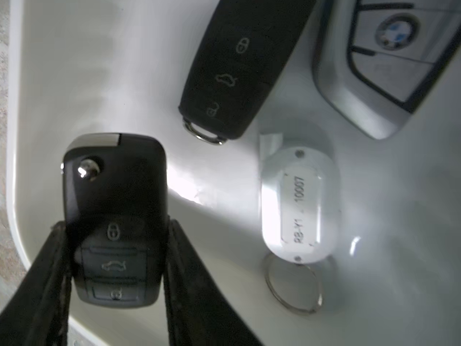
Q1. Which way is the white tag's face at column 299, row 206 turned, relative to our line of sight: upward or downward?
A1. Down

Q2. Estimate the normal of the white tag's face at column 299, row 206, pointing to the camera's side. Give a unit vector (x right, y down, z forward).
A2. x=-0.14, y=0.34, z=-0.93

